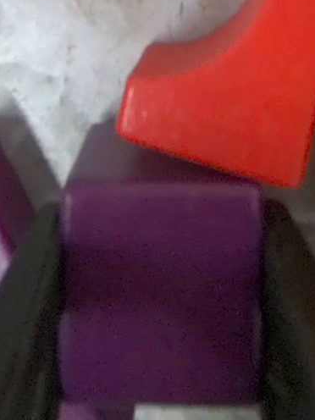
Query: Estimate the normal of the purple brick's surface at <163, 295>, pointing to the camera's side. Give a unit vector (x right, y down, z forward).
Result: x=-0.09, y=0.38, z=-0.92
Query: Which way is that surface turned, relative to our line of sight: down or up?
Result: down
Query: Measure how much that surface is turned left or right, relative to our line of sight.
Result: 5° left
